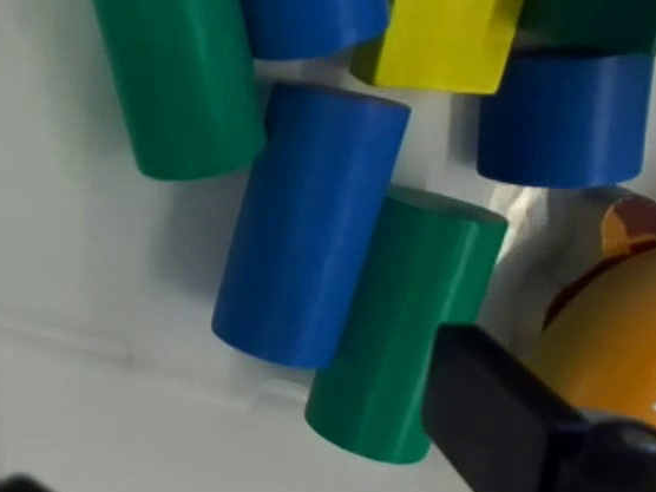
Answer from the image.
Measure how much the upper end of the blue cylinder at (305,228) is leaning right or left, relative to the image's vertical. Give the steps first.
Ends: upper (339,90); lower (272,362)
Result: 14° right

